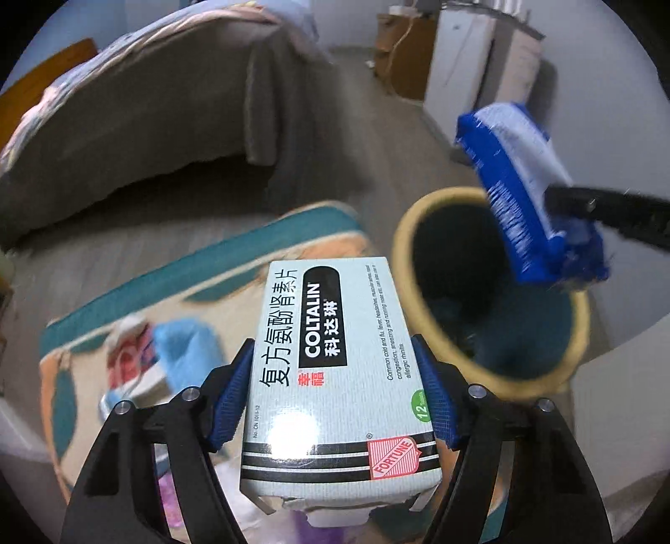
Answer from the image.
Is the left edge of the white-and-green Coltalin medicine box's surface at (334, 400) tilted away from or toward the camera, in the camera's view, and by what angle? away from the camera by 1°
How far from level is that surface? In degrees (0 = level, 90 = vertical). 18°
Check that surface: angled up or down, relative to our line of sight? up
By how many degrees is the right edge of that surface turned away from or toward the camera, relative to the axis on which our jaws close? toward the camera by 2°
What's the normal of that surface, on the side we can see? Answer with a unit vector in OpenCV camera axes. x=-0.02, y=-0.76, z=-0.65
